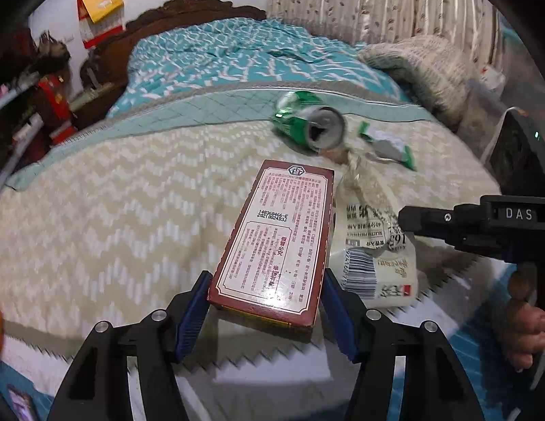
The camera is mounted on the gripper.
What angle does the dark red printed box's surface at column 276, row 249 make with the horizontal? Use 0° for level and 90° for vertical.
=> 5°.
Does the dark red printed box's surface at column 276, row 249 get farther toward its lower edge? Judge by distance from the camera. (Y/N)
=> N
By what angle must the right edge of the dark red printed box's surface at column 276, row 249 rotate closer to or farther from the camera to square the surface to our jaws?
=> Turn it 4° farther from the camera.
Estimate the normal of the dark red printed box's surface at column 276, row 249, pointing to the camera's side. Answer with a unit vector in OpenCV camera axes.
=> [-0.04, -0.65, -0.76]
